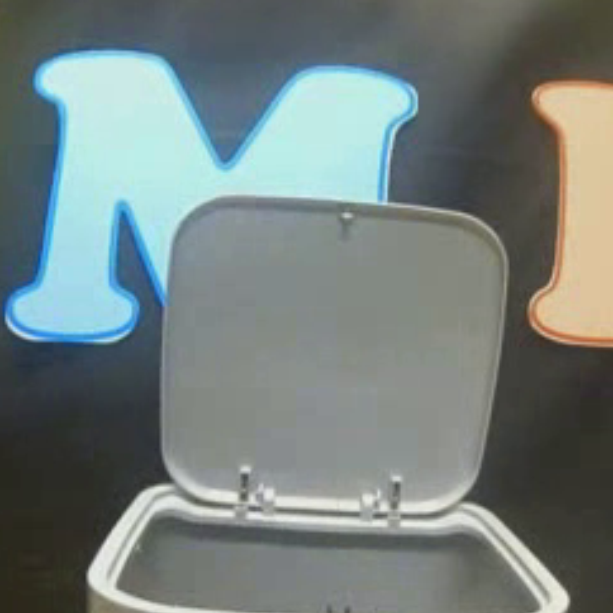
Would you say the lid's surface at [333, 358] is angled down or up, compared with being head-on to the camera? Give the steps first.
Normal (right, down, forward): [0.09, 0.09, -0.99]
Result: down
